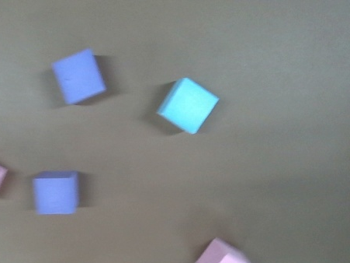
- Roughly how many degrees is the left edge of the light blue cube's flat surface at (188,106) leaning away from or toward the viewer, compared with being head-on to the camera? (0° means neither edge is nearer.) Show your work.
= Normal (right, down, forward): x=0.18, y=0.08, z=-0.98
Result: 13 degrees toward the viewer.
